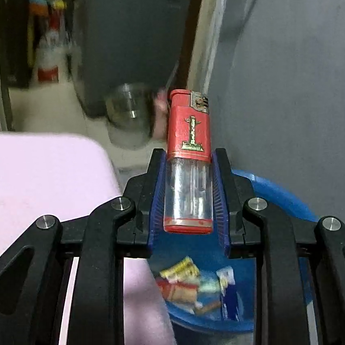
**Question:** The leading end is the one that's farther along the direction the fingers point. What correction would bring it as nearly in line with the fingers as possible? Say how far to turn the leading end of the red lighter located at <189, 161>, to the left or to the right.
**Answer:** turn it left by 1 degree

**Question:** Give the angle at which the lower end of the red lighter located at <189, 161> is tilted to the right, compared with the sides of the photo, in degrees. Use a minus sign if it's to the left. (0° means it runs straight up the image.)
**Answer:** 0

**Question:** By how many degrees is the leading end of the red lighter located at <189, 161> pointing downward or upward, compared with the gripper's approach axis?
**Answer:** up by 35 degrees

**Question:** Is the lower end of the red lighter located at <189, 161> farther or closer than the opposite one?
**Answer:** closer

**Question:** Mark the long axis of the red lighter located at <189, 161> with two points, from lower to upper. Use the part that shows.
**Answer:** <189, 234> and <189, 88>

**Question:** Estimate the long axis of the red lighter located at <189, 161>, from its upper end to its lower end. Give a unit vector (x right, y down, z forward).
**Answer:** x=-0.03, y=0.93, z=-0.36

